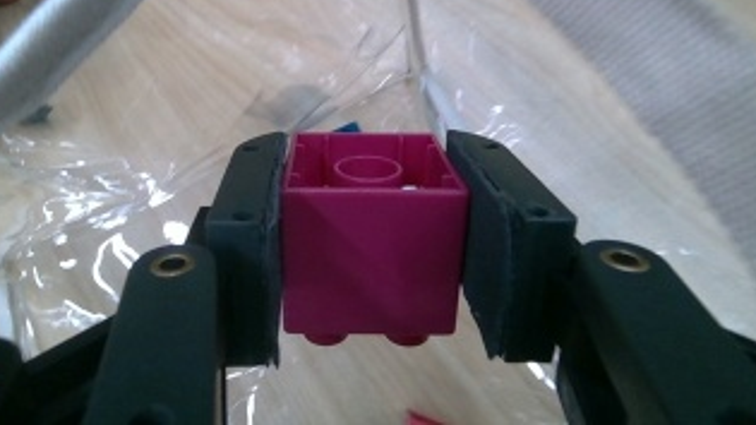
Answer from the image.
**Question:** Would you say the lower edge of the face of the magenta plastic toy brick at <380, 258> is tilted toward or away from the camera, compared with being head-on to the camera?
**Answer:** away

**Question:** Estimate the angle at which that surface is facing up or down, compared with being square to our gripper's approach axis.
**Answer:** 3° up

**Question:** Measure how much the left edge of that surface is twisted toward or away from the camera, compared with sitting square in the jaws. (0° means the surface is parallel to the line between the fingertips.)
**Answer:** 1° away

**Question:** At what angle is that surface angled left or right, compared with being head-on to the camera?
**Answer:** 6° right

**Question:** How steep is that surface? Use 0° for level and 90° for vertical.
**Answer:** 38°

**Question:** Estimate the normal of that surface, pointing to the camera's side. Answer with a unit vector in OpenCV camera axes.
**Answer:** [0.09, 0.39, -0.91]

